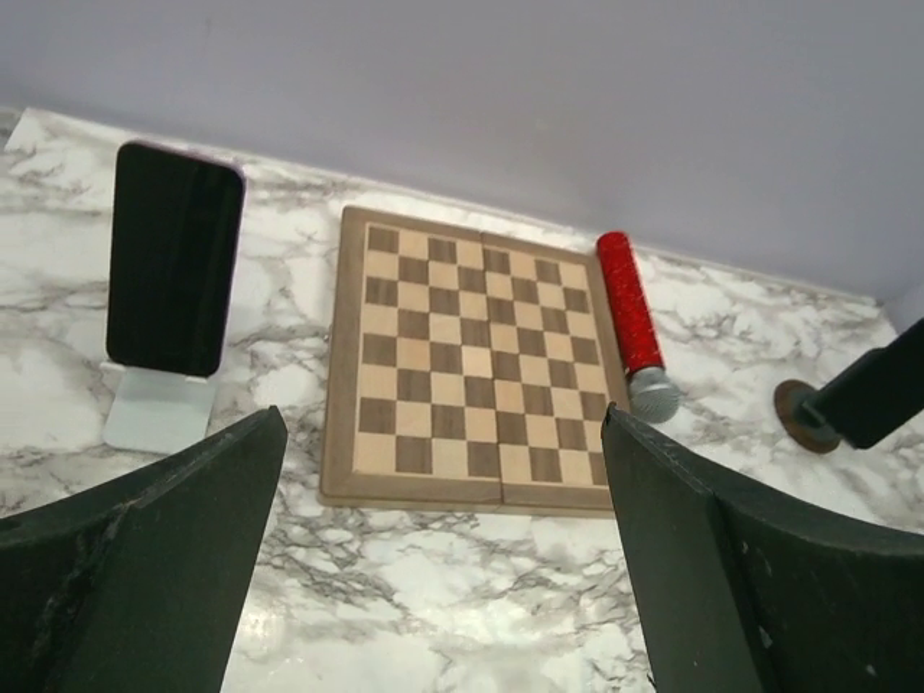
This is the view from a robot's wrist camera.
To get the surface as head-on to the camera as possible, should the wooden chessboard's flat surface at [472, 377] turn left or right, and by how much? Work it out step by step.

Normal (right, down, forward): (0.33, -0.49, -0.81)
Result: Turn it 23° left.

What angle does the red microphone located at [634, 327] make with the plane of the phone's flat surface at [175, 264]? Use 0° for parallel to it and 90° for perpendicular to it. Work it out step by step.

Ends: upper [609, 232]; lower [659, 422]
Axis, lower to upper (right, down, forward): (-0.05, -0.83, 0.55)
Other normal: (0.19, 0.41, -0.89)
Result: 57°.

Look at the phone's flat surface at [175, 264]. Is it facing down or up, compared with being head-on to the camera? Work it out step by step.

Normal (right, down, forward): (0.19, 0.41, -0.89)
Result: Down.

